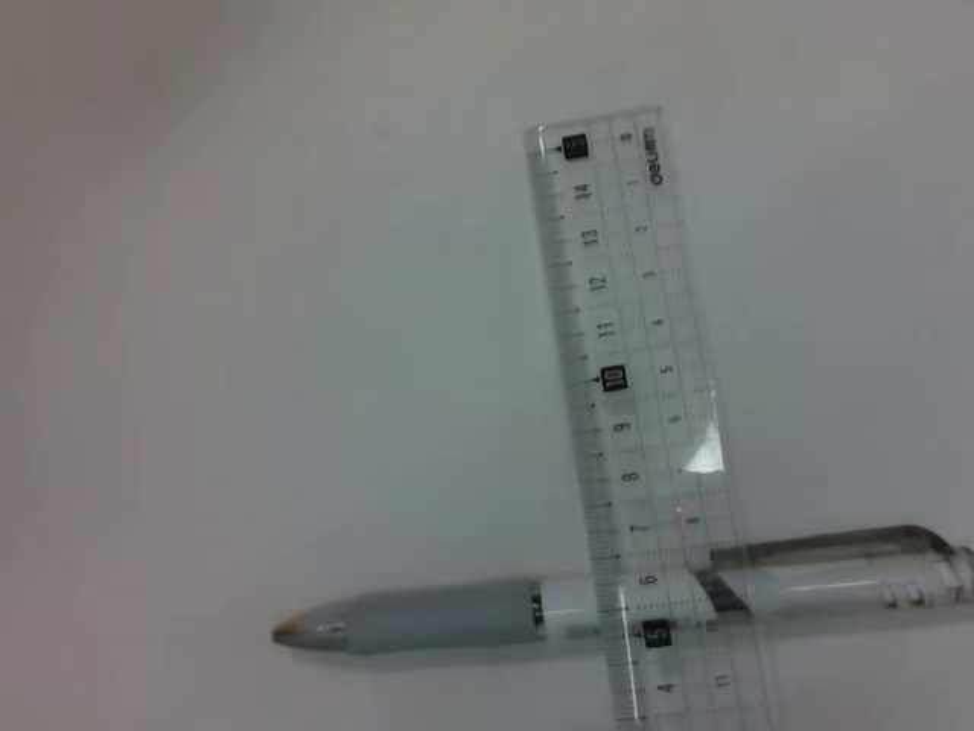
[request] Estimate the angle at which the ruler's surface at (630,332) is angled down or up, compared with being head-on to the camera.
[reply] 6° up
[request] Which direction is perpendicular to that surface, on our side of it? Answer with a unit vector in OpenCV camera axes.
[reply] (-0.08, -0.06, -0.99)
